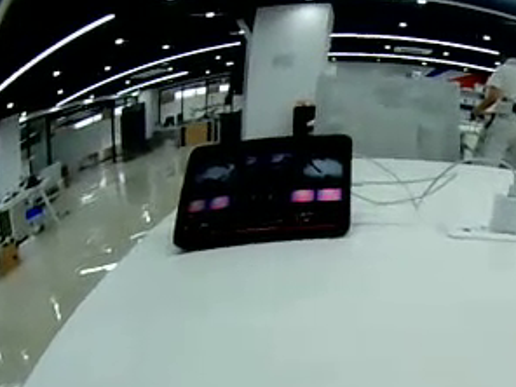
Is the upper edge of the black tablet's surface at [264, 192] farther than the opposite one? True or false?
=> True.
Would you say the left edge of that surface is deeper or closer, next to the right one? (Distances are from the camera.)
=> Deeper.
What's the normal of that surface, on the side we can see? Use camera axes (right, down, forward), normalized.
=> [-0.20, -0.46, -0.86]
